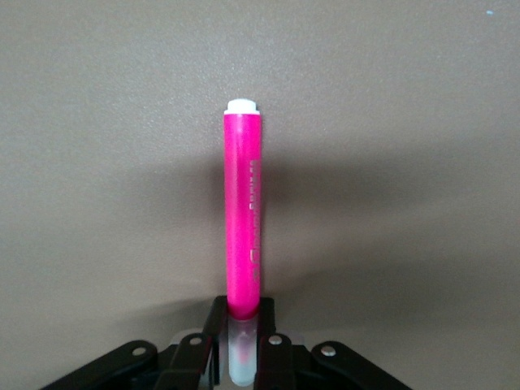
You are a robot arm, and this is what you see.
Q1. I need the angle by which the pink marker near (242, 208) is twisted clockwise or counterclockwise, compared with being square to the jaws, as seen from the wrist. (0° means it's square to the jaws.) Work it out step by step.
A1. Ends: lower (242, 319); upper (242, 99)
Axis, upper to lower (right, down, forward): (-0.01, 0.98, 0.19)
Fingers: (0.01, -0.08, 1.00)
Result: Clockwise by 2°.

